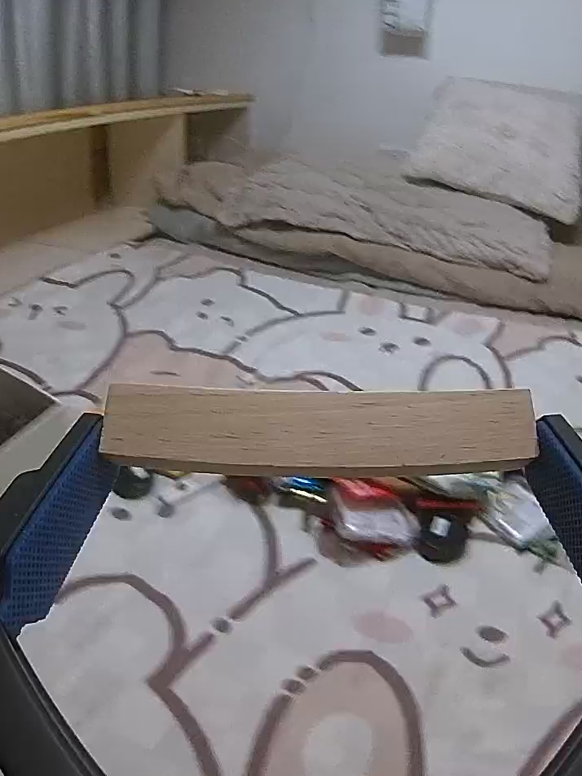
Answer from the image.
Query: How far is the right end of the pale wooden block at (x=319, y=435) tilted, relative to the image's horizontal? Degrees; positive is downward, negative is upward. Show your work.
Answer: Ends: right (x=535, y=431); left (x=103, y=420)
Result: 1
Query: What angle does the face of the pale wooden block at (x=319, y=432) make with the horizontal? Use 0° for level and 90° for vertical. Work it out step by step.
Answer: Normal (right, down, forward): [0.00, -0.30, -0.95]
Up: [0.00, -0.83, -0.56]
Result: 38°
